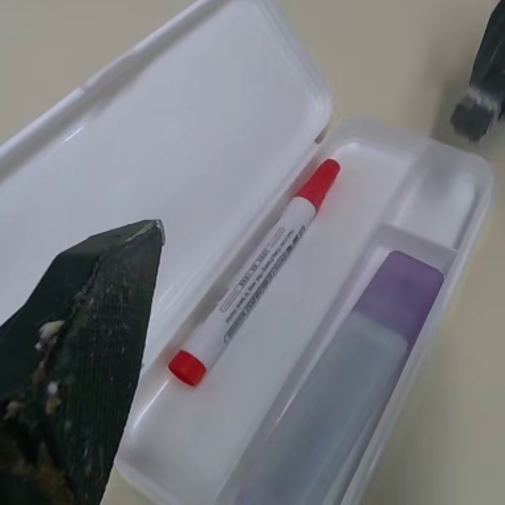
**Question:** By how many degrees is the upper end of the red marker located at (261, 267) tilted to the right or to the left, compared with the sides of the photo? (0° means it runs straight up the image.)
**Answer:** 36° right.

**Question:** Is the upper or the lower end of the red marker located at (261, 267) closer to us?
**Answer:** Lower.

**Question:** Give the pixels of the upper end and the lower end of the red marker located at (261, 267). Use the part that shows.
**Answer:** (336, 163) and (180, 379)

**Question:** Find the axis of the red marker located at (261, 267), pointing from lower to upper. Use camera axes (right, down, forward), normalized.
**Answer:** [0.54, -0.72, 0.42]

